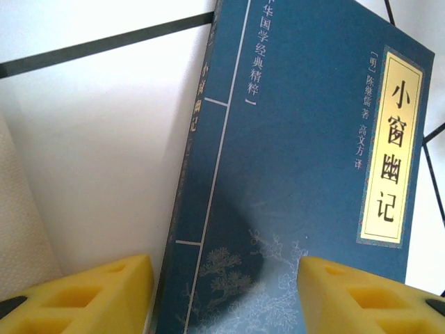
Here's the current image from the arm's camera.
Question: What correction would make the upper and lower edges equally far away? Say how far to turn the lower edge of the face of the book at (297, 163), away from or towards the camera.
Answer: Turn it away from the camera by 1 deg

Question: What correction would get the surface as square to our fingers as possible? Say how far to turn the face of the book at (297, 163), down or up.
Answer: Turn it down by 26 deg

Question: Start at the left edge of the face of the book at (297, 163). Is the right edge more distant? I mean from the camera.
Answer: Yes

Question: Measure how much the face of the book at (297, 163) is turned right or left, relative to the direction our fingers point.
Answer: Right by 28 deg

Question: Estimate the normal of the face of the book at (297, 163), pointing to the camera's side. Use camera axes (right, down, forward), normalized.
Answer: (0.42, -0.01, -0.91)

